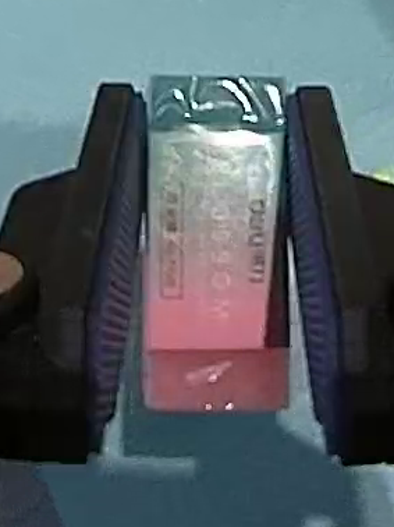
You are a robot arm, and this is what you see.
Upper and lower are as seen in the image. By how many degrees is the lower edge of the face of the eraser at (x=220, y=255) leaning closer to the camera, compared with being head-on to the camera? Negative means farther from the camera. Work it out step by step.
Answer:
Normal (right, down, forward): [-0.05, 0.09, -1.00]
Result: -4
